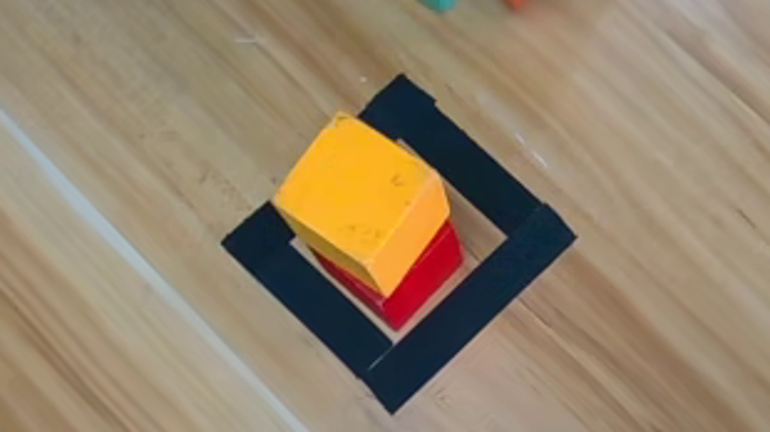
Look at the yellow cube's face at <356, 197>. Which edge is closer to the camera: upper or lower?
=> The lower edge
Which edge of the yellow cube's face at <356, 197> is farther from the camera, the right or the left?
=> The left edge
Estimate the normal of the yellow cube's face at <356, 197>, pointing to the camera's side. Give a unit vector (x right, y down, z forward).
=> (-0.15, -0.36, -0.92)
